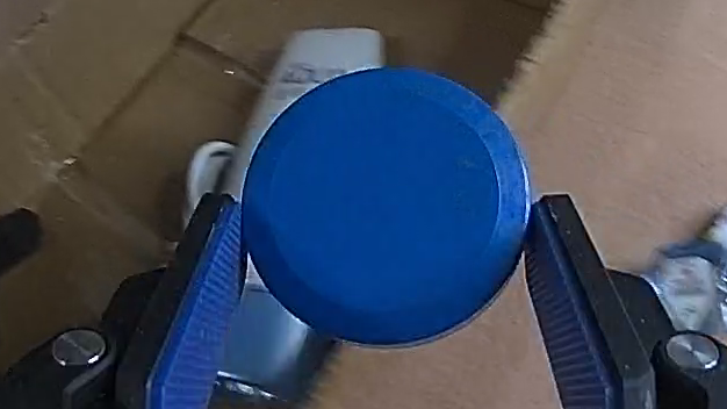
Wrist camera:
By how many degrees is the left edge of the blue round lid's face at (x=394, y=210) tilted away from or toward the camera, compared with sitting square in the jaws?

6° away from the camera

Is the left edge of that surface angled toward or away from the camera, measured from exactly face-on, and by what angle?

5° away from the camera

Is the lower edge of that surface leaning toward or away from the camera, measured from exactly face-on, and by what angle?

7° toward the camera

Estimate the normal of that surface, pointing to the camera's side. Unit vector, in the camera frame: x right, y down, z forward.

[-0.12, -0.12, -0.98]

